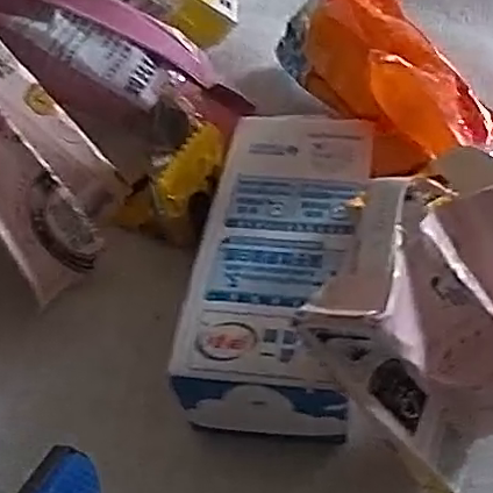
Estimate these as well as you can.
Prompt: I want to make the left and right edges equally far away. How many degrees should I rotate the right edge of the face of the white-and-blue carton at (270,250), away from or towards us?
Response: Turn it away from us by 7°.

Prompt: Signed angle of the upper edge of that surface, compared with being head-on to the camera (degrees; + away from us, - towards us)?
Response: 39

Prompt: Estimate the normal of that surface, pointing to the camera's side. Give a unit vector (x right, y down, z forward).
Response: [-0.12, -0.64, -0.76]

